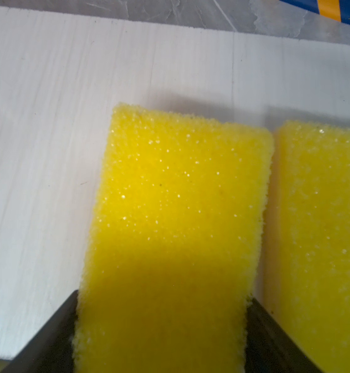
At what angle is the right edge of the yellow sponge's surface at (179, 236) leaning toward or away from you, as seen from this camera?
5° away

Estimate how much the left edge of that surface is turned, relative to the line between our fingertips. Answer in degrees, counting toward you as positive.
0

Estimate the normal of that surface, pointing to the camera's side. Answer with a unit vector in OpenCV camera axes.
[0.06, -0.06, -1.00]

